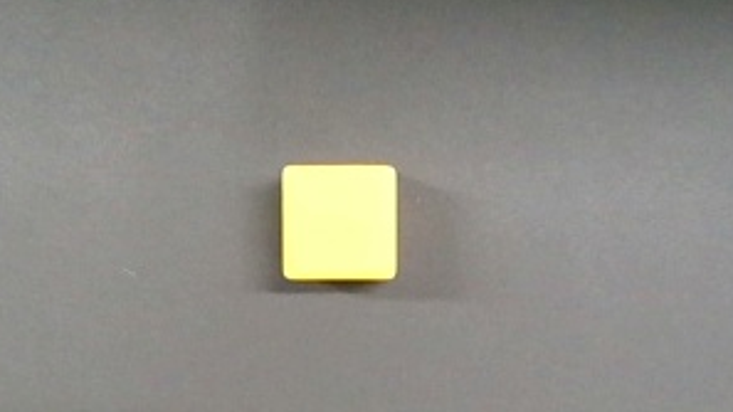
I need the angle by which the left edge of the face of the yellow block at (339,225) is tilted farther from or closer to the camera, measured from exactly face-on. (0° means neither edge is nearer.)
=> 0°
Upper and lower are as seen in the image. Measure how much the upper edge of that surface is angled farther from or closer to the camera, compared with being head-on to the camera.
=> 0°
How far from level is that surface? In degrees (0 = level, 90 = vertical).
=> 2°
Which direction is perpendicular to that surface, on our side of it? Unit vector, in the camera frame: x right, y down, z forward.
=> [0.02, -0.01, -1.00]
